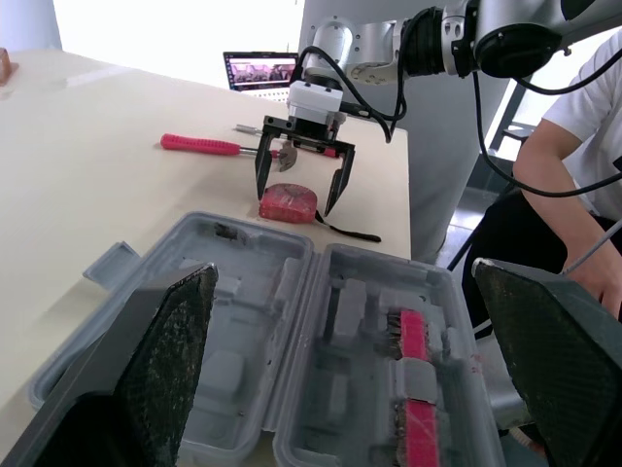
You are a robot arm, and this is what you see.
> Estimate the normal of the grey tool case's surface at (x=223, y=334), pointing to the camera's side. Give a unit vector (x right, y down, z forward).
(0.17, -0.82, -0.54)
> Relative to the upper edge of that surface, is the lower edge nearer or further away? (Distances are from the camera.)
Nearer.
